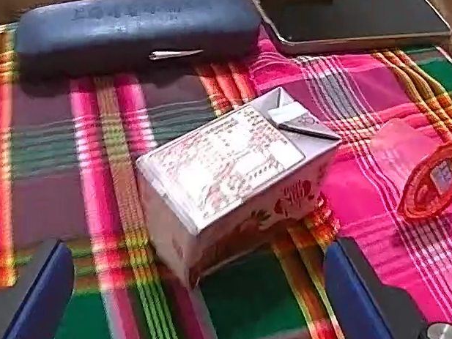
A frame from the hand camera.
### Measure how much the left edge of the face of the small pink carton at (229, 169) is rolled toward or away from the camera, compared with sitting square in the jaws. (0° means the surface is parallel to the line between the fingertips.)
toward by 3°

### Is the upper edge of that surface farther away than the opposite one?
yes

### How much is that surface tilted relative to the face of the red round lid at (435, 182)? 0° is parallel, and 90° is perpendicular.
70°

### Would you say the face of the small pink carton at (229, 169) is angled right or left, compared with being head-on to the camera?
right

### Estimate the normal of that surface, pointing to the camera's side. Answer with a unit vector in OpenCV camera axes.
x=0.11, y=-0.58, z=-0.81

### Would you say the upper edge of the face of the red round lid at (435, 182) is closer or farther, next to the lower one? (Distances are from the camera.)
closer

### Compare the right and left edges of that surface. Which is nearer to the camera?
left

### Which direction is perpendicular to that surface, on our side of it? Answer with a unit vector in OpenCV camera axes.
x=0.35, y=0.54, z=-0.76

